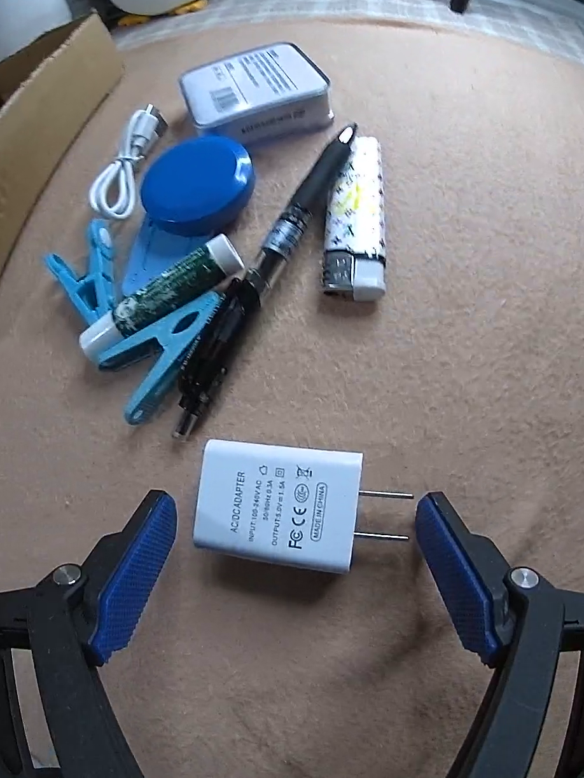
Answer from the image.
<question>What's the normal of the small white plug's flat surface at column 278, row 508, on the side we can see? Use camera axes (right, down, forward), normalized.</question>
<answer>[-0.16, -0.28, -0.95]</answer>
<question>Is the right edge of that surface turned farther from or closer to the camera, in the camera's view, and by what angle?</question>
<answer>closer by 11 degrees</answer>
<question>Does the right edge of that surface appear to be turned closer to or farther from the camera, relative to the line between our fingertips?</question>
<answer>closer</answer>
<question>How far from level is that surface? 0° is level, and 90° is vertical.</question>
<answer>3 degrees</answer>
